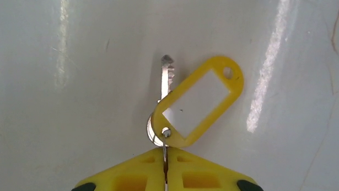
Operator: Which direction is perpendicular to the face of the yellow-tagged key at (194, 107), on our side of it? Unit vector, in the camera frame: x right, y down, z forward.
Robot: (0.15, 0.10, -0.98)
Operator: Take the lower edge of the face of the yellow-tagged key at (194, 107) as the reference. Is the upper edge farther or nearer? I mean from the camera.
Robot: nearer
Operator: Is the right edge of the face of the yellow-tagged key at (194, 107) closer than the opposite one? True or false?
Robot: false
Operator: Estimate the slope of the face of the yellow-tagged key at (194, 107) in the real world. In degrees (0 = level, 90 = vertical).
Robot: 18 degrees
